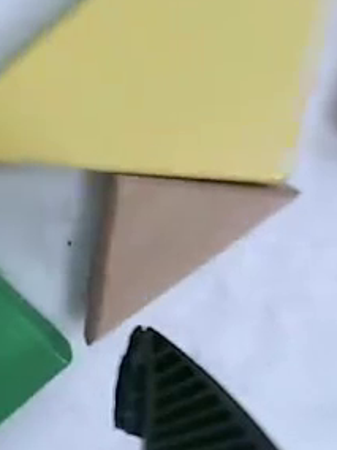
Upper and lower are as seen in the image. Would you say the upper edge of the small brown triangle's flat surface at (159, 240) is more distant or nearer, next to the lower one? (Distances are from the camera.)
nearer
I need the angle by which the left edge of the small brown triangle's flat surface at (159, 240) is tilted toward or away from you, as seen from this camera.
13 degrees toward
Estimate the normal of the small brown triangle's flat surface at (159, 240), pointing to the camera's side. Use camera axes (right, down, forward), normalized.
x=0.22, y=0.30, z=-0.93
